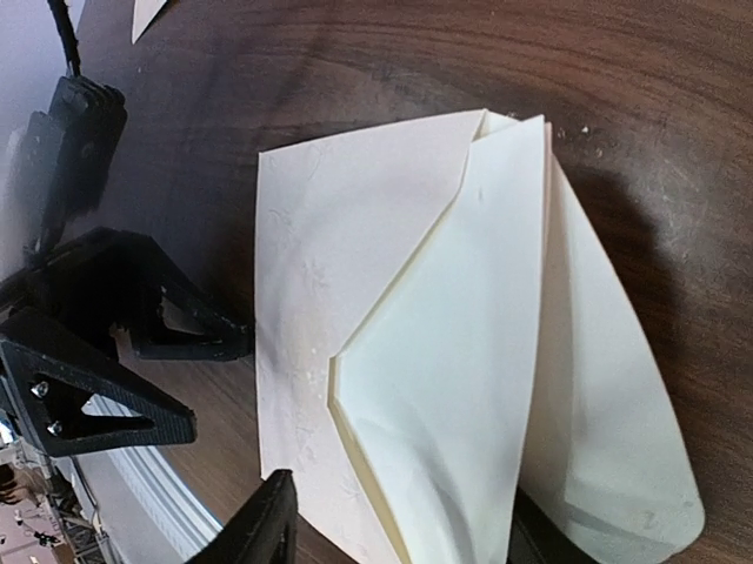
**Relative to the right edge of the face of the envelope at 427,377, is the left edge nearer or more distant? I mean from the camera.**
More distant

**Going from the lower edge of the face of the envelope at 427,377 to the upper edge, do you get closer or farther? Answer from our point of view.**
Closer

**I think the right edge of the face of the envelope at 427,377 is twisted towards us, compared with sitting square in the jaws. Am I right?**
Yep

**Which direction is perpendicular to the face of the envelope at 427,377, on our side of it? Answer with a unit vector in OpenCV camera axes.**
[-0.73, 0.07, -0.68]

